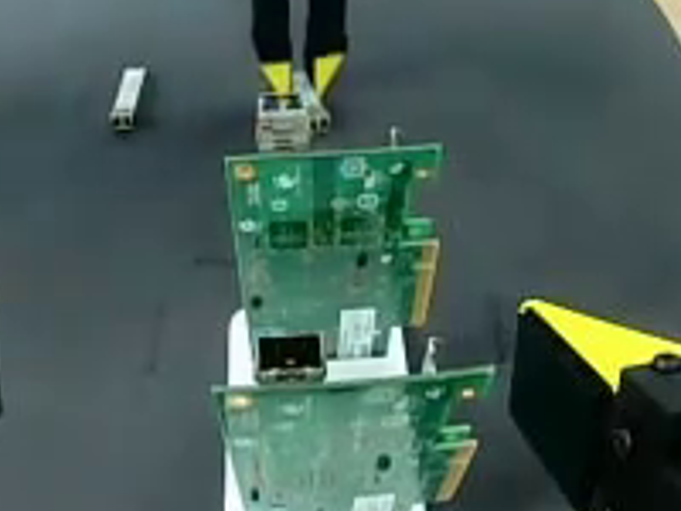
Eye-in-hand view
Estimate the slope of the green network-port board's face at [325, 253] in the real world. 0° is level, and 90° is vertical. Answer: 88 degrees
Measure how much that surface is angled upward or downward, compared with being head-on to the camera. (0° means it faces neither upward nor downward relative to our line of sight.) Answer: 51 degrees down
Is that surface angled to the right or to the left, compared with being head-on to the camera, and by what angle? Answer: 5 degrees right
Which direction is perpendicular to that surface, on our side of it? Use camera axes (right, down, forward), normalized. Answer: [0.07, 0.77, -0.63]
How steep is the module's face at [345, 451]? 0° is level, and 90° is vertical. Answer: 89 degrees
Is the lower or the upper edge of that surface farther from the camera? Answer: lower
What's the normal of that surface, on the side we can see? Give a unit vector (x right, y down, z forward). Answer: [0.07, 0.78, -0.62]
